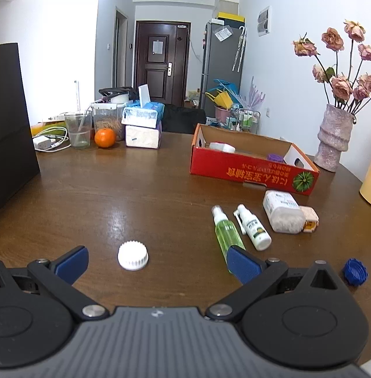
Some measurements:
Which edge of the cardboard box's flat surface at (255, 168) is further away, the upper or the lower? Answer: the lower edge
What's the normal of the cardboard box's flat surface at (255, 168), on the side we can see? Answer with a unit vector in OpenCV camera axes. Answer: x=-0.12, y=0.55, z=-0.83
